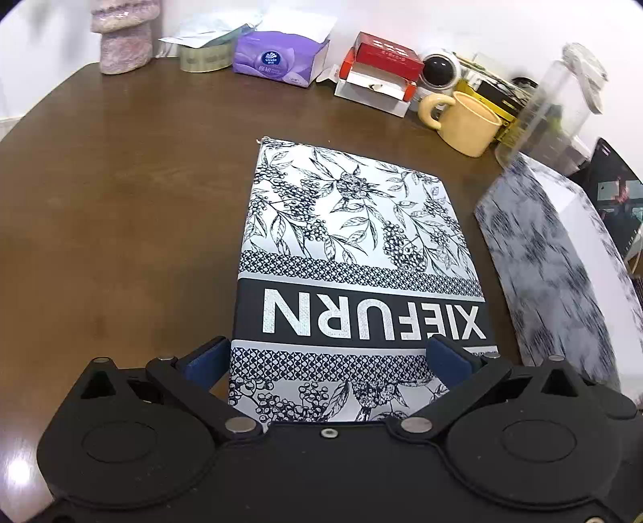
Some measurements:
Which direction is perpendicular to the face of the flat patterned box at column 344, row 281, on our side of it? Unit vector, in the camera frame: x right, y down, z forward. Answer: x=0.26, y=-0.52, z=-0.81
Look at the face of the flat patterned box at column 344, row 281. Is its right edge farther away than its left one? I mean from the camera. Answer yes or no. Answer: Yes.
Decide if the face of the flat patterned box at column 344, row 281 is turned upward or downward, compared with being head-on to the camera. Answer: Up.
